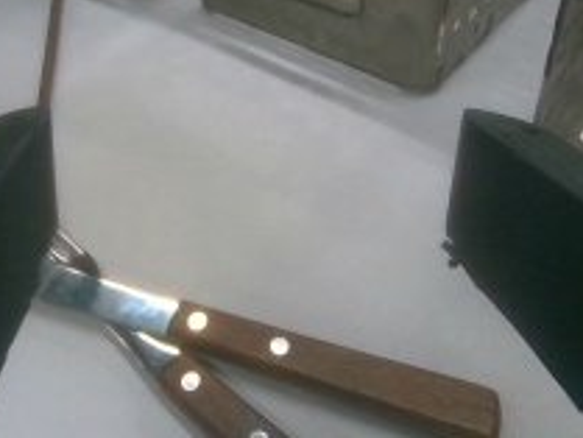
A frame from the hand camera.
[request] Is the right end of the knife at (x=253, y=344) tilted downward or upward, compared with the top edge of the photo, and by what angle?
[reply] Down by 18°
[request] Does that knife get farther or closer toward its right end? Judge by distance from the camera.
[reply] Closer
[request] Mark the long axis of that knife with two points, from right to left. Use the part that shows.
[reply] (x=499, y=421) and (x=39, y=275)
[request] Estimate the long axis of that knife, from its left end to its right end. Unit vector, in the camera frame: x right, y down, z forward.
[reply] x=0.94, y=0.18, z=-0.30
